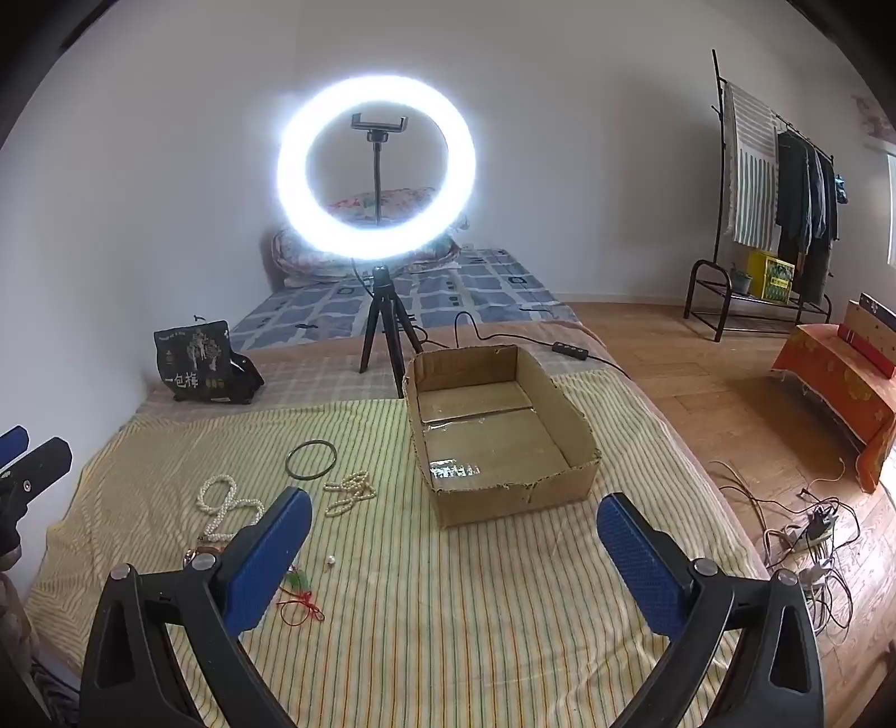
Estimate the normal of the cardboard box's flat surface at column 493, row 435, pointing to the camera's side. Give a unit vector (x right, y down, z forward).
[-0.06, -0.88, -0.47]
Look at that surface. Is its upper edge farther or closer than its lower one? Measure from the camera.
Farther
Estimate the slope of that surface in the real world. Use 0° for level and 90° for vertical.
1 degree
